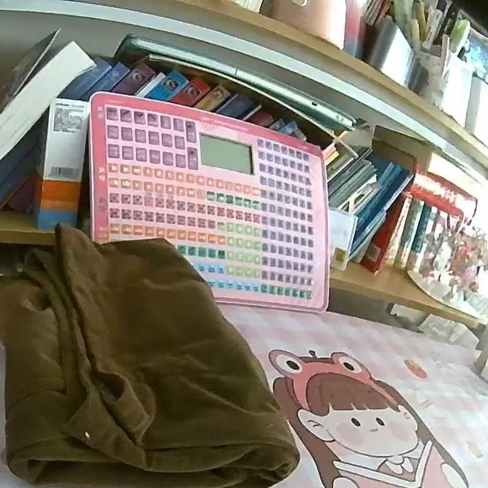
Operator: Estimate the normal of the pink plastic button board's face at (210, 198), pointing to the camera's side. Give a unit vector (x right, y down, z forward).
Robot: (0.58, -0.07, -0.81)
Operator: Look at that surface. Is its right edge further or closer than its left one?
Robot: Further
